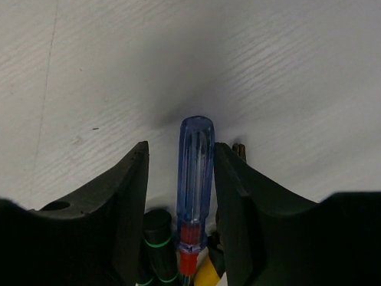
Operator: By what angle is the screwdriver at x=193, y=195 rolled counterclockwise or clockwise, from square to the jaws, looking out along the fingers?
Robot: CW by 3 deg
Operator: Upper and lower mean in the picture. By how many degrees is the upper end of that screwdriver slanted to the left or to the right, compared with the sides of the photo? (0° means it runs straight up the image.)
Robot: right by 3 deg
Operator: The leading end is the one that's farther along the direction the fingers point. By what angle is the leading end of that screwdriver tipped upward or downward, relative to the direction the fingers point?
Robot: up by 59 deg
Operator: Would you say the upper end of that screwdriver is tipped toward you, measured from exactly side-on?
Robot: yes
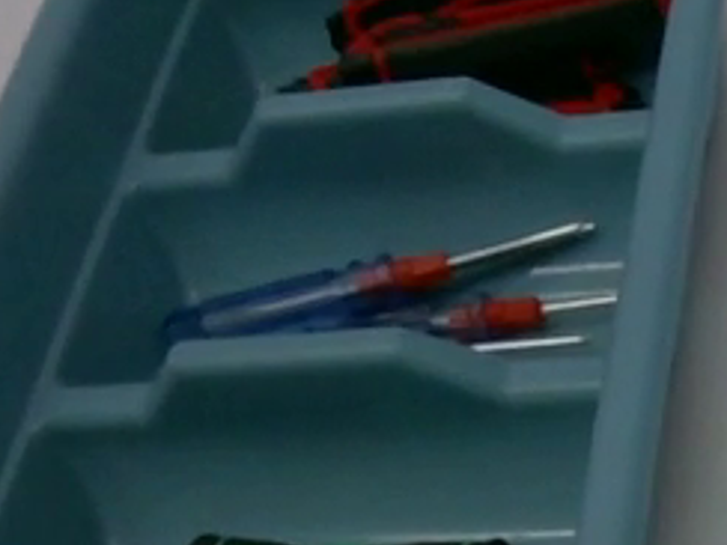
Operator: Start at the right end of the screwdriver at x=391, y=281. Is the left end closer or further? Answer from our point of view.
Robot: further
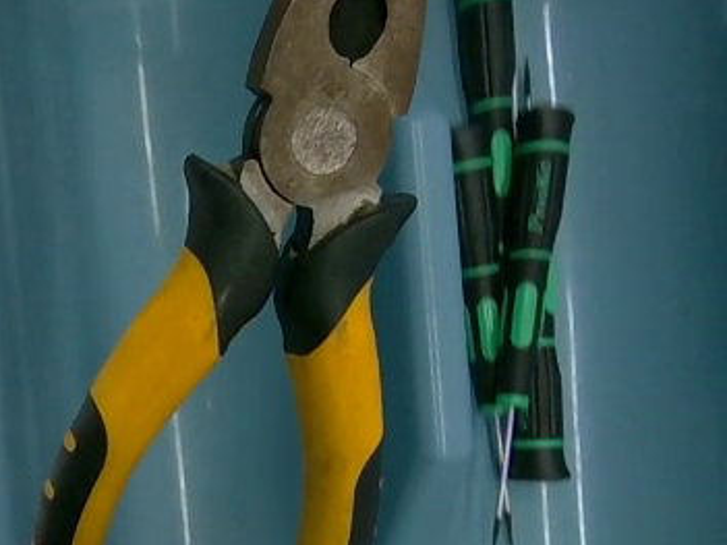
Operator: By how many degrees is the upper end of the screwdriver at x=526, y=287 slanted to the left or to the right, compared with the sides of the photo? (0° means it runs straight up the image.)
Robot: right by 6 deg
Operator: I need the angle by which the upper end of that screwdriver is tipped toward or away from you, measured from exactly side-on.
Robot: away by 1 deg
